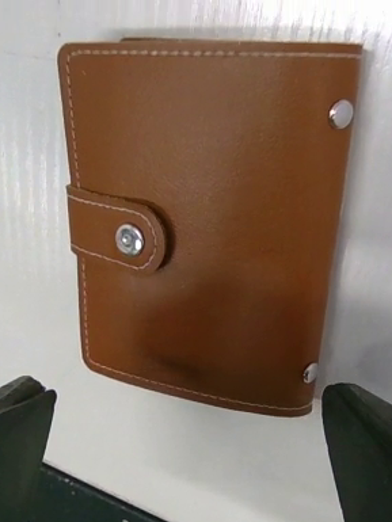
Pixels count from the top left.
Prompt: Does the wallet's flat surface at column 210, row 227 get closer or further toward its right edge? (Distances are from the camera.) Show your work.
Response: Normal (right, down, forward): x=-0.40, y=0.26, z=-0.88
Result: Closer.

